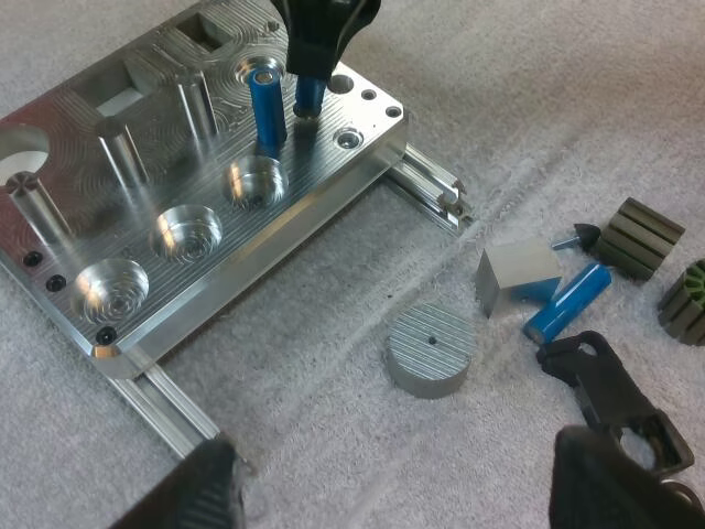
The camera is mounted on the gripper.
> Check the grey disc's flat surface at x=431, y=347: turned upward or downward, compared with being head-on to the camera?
up
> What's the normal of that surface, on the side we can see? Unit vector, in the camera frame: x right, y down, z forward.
x=-0.01, y=-0.53, z=-0.85
